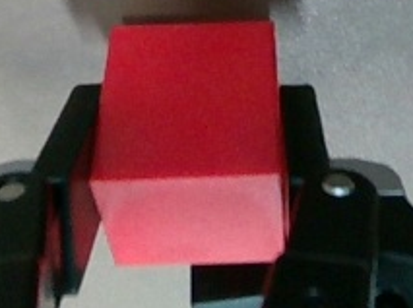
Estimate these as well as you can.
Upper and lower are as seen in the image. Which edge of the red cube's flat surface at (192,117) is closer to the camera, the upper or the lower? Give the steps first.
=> Normal (right, down, forward): x=-0.10, y=-0.50, z=-0.86
Result: Lower
